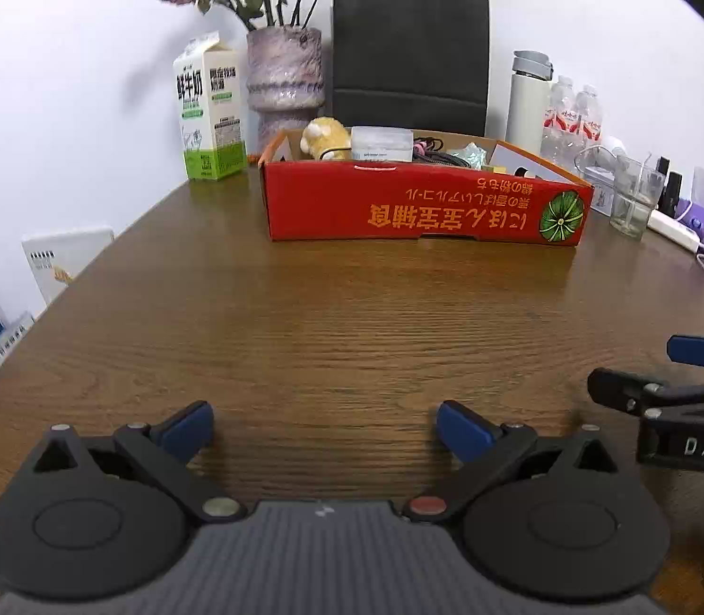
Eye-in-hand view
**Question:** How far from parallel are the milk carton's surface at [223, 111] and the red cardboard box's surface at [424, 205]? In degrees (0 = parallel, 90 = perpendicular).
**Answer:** 58°

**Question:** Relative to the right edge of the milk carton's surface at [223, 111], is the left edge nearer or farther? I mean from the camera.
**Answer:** nearer

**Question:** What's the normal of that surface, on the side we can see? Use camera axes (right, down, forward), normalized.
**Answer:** [0.89, 0.28, -0.36]

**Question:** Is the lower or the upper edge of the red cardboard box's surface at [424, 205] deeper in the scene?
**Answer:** lower

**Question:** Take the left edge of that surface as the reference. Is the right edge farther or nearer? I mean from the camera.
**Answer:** farther

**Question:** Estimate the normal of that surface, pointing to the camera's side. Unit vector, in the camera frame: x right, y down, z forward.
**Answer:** [0.09, 0.64, -0.76]

